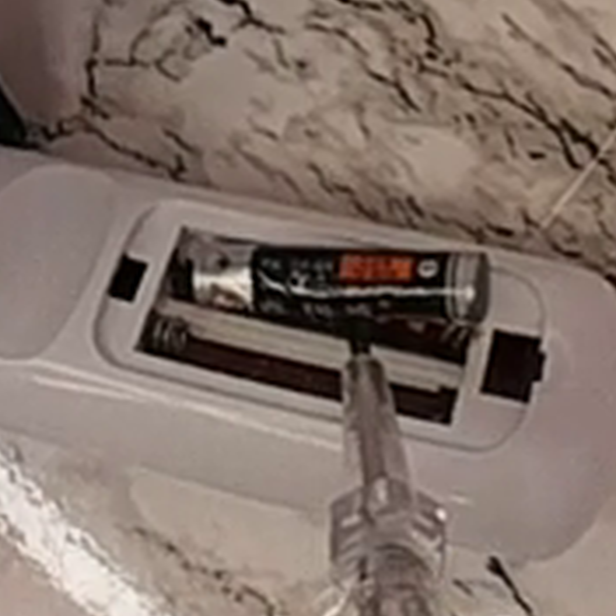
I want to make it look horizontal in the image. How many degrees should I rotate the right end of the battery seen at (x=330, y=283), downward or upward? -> turn it 3 deg upward
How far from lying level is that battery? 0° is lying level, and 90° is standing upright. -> 0 deg
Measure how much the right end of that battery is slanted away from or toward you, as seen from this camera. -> 14 deg toward me
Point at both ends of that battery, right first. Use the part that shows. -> (x=488, y=291) and (x=172, y=273)
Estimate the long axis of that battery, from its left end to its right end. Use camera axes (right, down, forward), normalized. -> (0.97, 0.06, -0.25)
